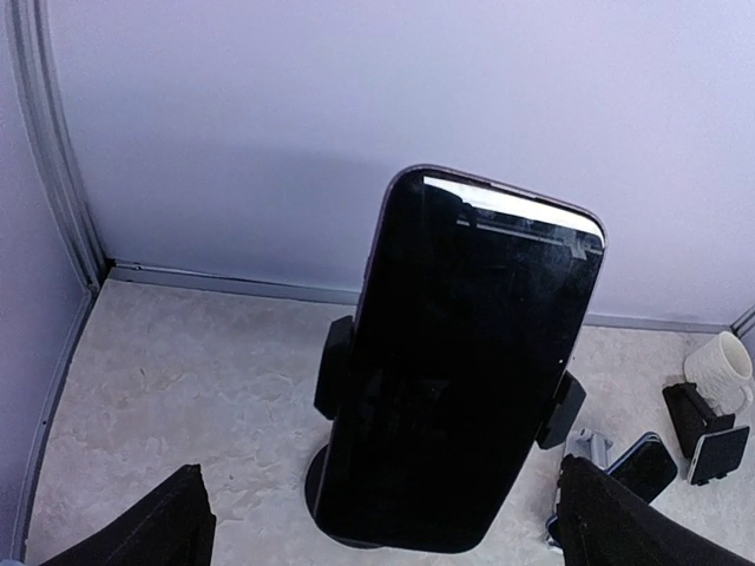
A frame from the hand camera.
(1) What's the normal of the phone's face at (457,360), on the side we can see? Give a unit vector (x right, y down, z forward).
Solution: x=-0.05, y=0.27, z=-0.96
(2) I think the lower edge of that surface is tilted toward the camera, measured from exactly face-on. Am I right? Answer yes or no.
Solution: No.
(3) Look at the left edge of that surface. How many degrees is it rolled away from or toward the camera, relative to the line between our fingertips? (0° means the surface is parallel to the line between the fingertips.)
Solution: 3° away.
